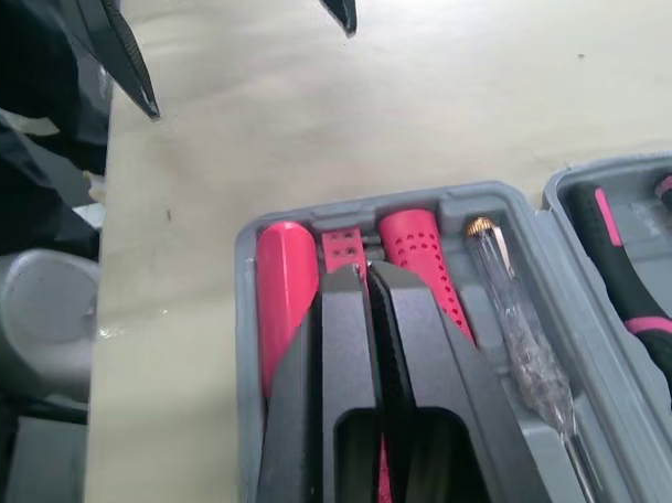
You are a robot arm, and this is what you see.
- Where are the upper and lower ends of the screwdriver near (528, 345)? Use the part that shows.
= (475, 219) and (593, 501)
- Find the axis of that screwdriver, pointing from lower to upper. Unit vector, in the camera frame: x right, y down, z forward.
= [-0.16, -0.84, 0.52]
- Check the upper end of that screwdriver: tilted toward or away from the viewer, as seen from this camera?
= Away.
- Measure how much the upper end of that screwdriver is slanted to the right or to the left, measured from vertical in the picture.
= 23 degrees left.
